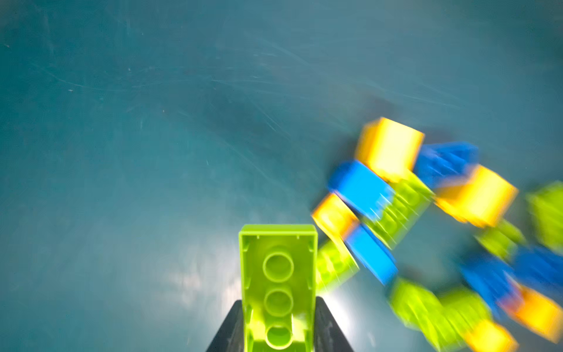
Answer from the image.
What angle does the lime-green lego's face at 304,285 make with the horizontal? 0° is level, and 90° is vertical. 7°
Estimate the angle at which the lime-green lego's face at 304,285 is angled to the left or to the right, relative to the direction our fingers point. 1° to the left
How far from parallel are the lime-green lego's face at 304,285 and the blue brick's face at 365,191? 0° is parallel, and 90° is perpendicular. 2°
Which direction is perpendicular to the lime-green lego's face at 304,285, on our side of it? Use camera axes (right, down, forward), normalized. (0.00, 0.00, -1.00)
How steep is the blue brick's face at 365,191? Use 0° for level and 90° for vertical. 5°
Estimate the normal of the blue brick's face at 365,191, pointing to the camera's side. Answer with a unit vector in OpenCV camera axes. (0.03, 0.02, -1.00)
